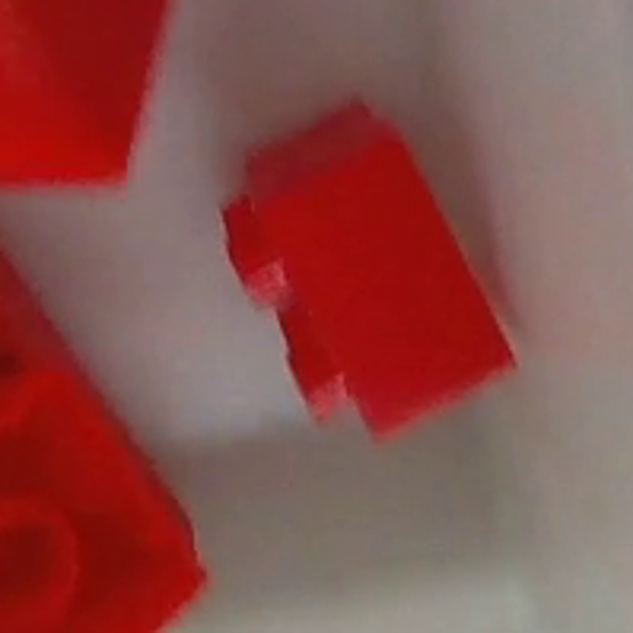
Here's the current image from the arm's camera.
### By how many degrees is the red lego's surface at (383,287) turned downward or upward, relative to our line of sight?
18 deg downward

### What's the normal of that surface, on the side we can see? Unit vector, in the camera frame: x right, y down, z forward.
[0.06, 0.34, -0.94]

